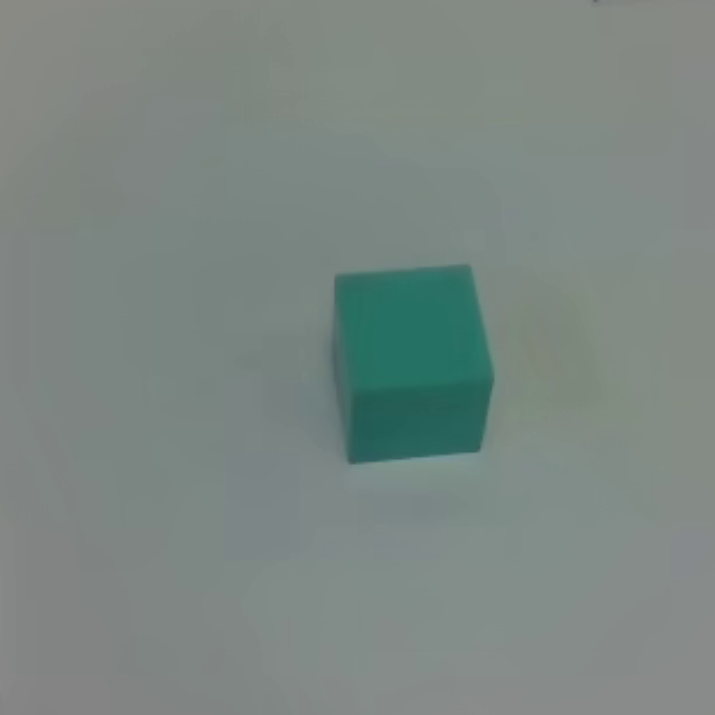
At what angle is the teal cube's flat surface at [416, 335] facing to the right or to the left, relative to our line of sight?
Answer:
Right by 4 deg
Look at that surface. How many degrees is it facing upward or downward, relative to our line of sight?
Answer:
Up by 36 deg
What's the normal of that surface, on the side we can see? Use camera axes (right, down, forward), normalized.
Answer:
[0.03, -0.57, -0.82]
